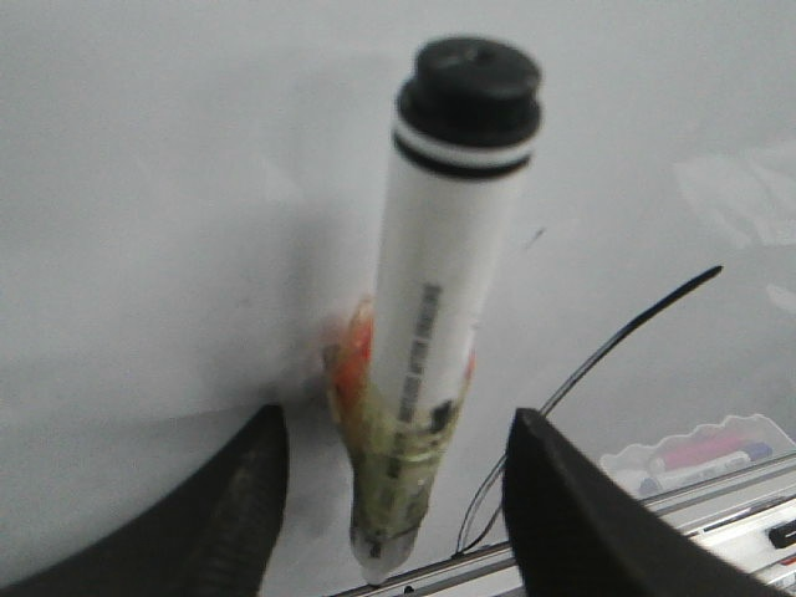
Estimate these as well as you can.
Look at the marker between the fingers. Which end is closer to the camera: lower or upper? upper
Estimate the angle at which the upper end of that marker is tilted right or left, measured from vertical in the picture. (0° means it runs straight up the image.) 12° right
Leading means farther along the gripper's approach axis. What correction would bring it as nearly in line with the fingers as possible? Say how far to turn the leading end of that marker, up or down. turn it 70° up
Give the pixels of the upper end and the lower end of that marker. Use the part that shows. (485, 39) and (366, 582)
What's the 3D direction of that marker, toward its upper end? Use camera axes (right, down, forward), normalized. x=0.13, y=-0.73, z=-0.67
